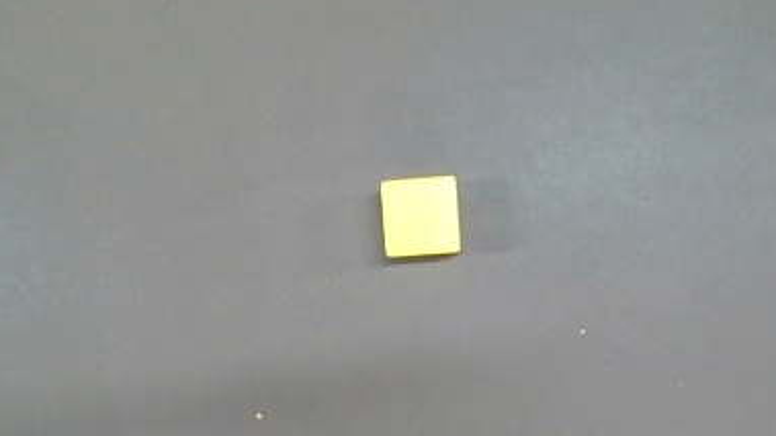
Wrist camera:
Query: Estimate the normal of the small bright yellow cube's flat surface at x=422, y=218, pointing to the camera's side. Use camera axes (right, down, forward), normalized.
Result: [-0.11, 0.01, -0.99]
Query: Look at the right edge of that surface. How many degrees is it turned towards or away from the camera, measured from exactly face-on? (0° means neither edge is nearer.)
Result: towards the camera by 4 degrees
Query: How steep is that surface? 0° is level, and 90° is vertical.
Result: 3 degrees
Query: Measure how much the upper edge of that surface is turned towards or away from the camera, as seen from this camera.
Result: 0 degrees
